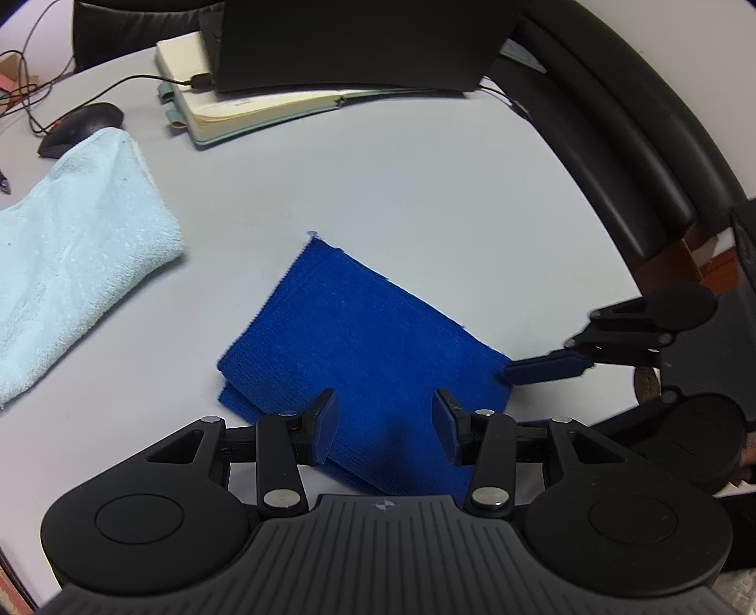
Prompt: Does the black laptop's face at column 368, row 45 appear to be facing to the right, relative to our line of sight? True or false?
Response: True

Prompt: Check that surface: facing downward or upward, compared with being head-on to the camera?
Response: Down

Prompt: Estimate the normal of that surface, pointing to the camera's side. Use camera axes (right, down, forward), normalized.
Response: (0.45, 0.86, -0.24)

